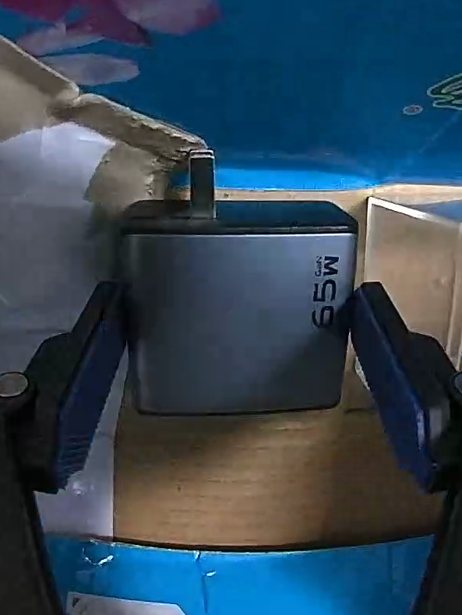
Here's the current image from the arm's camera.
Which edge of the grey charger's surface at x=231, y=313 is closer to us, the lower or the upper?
upper
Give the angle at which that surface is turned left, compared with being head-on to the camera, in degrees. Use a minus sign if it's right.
-4
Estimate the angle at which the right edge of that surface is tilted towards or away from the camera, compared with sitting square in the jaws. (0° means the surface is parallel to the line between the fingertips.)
away by 4°
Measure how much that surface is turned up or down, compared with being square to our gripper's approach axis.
up by 11°
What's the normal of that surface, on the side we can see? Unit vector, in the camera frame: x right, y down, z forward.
x=0.07, y=0.36, z=-0.93
